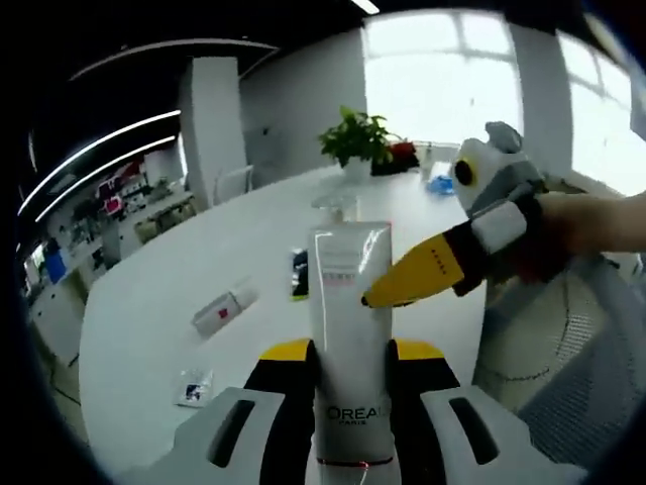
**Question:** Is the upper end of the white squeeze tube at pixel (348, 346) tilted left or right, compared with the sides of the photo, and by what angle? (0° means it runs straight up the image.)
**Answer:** left by 3 deg

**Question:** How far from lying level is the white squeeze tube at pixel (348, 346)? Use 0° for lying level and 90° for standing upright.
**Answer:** 46 deg

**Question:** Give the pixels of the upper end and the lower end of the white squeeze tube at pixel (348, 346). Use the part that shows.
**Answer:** (341, 223) and (355, 466)

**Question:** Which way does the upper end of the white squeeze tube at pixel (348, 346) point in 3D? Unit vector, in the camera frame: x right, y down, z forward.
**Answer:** [-0.03, -0.96, 0.27]

